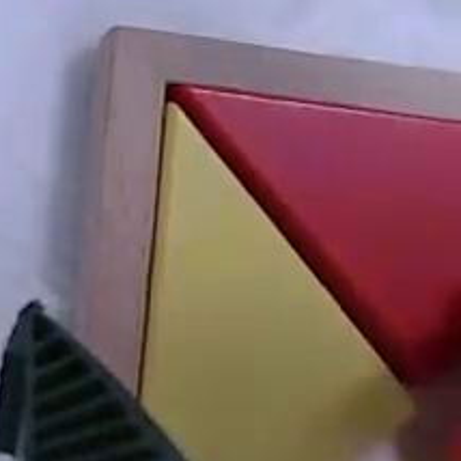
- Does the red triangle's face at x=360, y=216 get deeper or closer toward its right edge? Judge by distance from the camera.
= deeper
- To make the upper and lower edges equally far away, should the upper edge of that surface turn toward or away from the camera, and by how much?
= turn it toward the camera by 5 degrees
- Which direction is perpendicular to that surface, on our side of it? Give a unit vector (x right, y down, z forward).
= [0.49, -0.06, -0.87]
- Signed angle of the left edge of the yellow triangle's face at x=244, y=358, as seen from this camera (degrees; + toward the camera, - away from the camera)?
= 28
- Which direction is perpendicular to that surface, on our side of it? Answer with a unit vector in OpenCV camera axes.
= [0.46, -0.03, -0.89]
